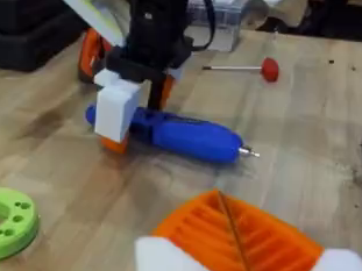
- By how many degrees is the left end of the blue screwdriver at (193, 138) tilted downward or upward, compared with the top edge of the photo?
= 16° up
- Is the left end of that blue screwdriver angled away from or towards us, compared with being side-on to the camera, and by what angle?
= 15° away
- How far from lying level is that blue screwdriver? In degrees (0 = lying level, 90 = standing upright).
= 1°
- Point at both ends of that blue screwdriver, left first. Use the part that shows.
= (131, 120) and (258, 156)
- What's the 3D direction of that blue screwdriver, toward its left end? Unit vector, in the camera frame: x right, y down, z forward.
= x=-0.92, y=-0.27, z=0.29
